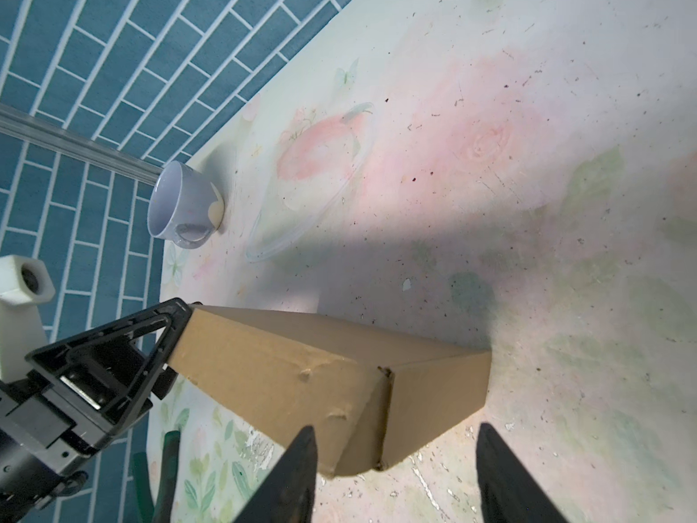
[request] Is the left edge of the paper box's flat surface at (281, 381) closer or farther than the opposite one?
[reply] Farther.
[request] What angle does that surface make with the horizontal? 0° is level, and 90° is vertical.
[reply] 13°.
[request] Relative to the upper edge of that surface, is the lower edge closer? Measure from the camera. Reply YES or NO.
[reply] YES
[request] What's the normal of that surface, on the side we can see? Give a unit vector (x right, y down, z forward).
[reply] (-0.63, -0.42, -0.65)
